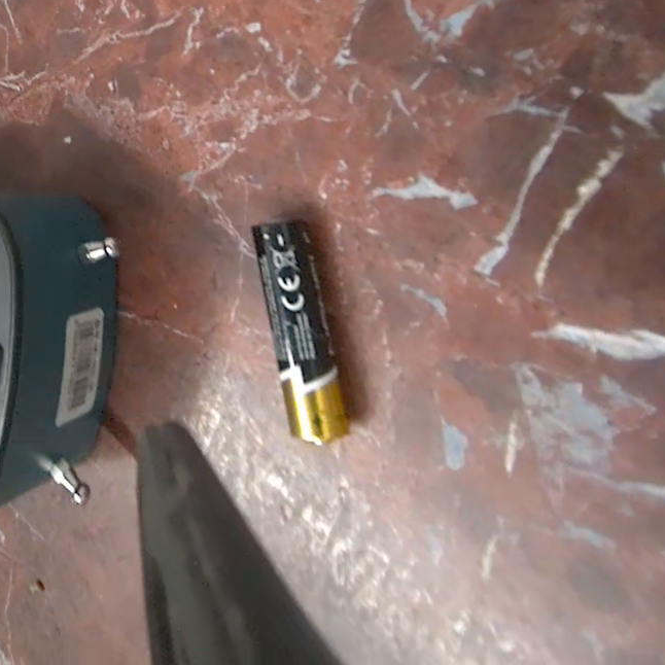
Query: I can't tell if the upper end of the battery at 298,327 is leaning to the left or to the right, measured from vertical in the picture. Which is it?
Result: left
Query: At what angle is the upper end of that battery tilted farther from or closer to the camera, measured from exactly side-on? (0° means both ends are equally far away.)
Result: 5° closer
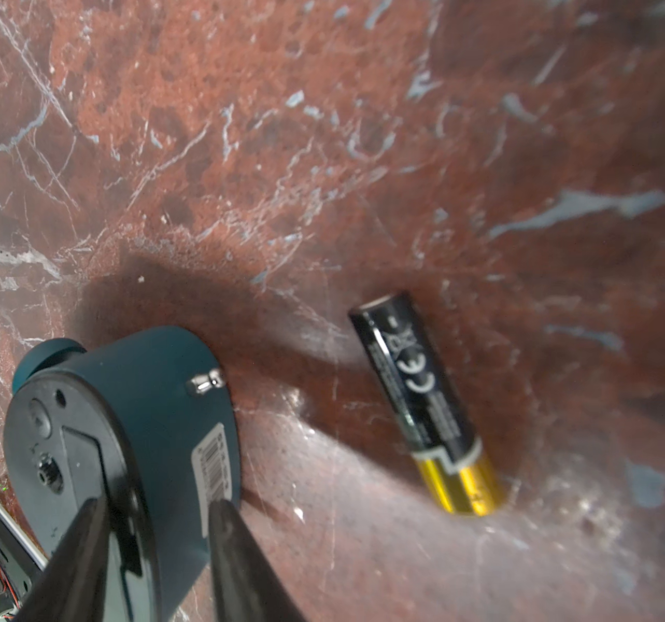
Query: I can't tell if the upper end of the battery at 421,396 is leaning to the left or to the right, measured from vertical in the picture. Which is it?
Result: left
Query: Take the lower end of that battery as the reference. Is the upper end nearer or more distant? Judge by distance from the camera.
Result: nearer
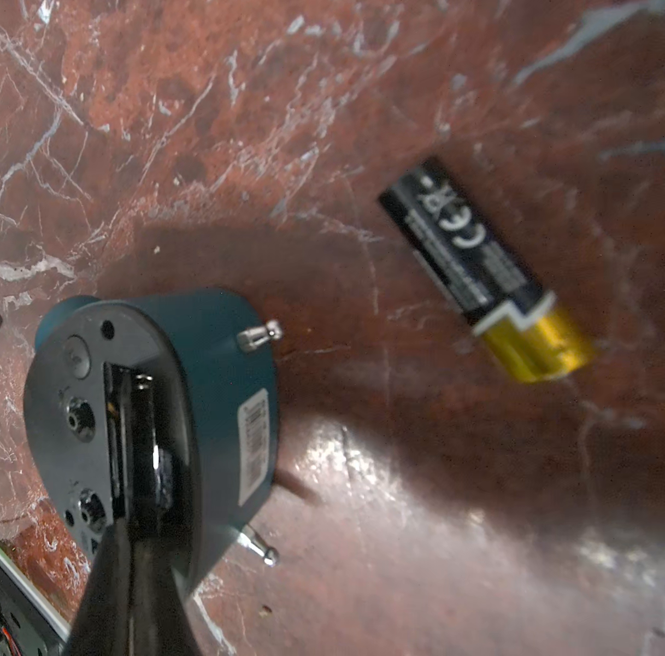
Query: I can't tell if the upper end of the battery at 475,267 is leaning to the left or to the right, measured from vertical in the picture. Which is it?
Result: left
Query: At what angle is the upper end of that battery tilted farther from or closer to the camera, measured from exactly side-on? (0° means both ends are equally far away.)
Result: 4° closer
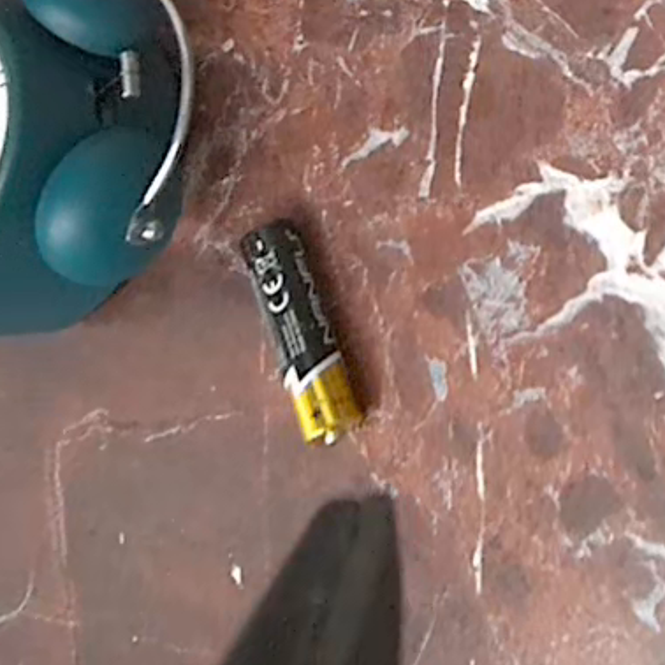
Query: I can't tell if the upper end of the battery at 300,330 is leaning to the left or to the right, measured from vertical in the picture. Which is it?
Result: left
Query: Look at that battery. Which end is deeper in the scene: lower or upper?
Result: upper
